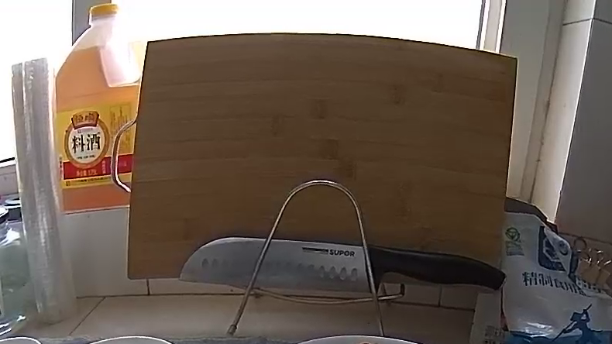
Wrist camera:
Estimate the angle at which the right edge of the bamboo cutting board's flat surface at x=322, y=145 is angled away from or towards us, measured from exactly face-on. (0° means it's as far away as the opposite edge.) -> Towards by 1 degree
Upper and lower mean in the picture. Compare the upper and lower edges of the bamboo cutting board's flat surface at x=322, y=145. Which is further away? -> Upper
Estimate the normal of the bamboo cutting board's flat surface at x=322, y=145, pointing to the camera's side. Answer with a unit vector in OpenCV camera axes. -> [-0.05, -0.15, -0.99]
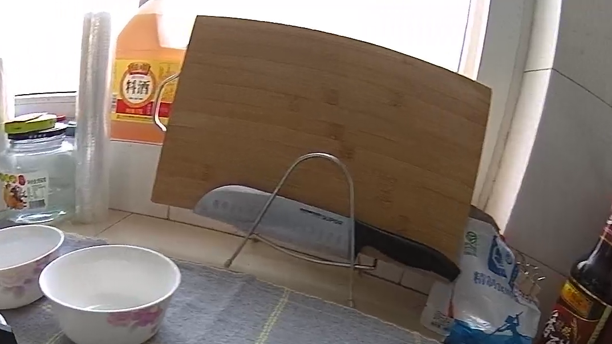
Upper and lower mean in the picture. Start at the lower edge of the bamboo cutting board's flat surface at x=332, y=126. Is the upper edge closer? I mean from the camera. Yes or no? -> No
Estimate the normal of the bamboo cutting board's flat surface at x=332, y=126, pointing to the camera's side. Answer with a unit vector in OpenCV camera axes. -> [-0.02, -0.14, -0.99]
